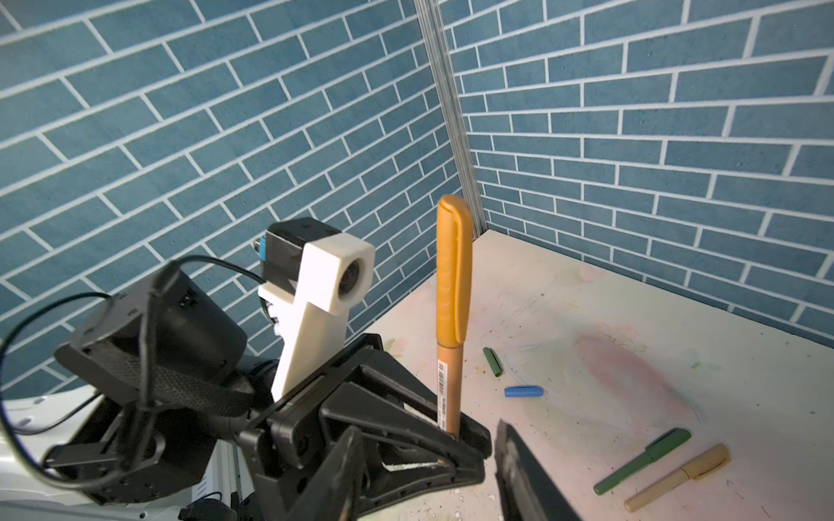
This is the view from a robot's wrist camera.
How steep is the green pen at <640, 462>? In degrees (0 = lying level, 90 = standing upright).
1 degree
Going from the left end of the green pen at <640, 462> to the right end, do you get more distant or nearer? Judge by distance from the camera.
more distant
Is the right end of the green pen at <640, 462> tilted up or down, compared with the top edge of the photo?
up
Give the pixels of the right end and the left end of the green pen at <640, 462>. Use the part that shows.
<687, 429> and <595, 492>
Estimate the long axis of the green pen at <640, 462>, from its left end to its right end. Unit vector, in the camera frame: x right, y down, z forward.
(0.88, -0.47, 0.08)
